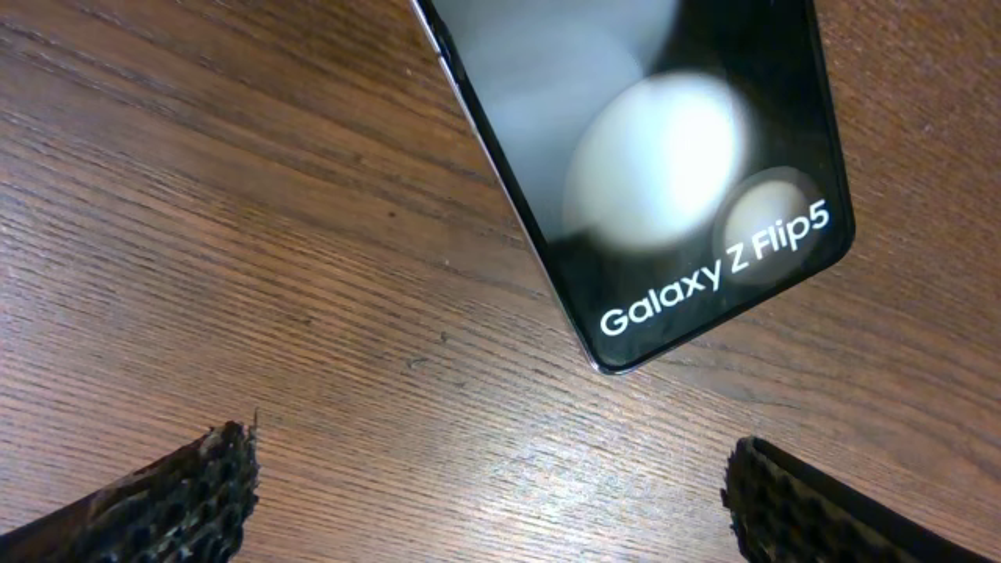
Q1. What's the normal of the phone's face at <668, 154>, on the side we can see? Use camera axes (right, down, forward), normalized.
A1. (0.14, 0.32, -0.94)

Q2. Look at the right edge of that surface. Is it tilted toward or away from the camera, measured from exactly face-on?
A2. Away

